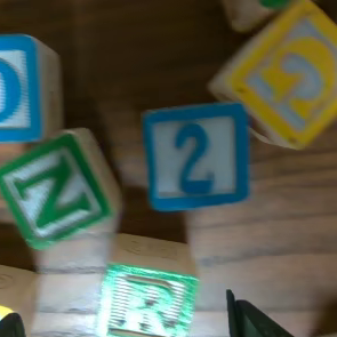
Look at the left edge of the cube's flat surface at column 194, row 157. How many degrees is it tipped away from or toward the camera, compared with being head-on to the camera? Toward the camera by 7 degrees.
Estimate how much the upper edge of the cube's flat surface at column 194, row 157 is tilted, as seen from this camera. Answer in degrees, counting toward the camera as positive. 5
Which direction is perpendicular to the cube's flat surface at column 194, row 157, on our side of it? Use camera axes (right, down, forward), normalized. (0.05, 0.12, -0.99)
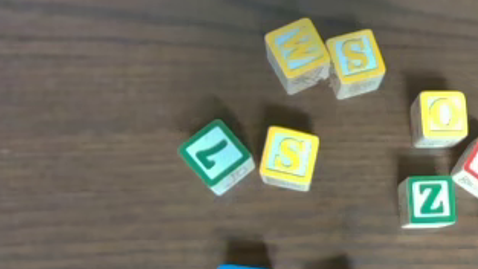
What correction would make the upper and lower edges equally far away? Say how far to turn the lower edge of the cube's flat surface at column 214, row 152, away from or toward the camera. Turn it away from the camera by 13 degrees.
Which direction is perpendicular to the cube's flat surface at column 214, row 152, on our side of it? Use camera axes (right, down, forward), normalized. (-0.12, -0.25, -0.96)
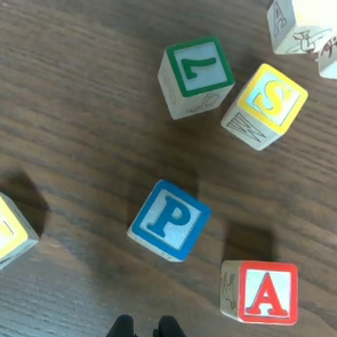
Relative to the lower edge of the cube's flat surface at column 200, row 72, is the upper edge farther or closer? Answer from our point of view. Farther.
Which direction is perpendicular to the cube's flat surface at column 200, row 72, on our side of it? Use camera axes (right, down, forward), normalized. (0.12, -0.22, -0.97)
